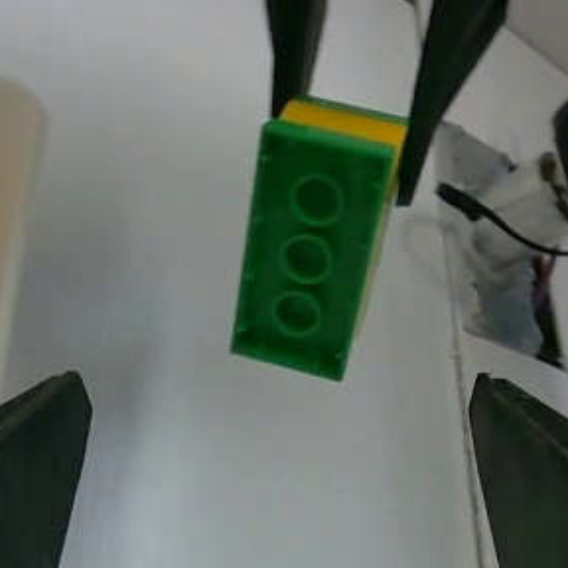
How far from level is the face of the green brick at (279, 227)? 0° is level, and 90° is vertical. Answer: 72°
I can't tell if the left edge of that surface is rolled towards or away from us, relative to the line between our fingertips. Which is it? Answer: away
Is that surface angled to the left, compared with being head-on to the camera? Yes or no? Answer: yes
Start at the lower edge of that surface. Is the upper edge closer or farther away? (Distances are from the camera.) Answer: closer
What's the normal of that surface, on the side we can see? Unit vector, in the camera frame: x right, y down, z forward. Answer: [-0.24, 0.41, -0.88]
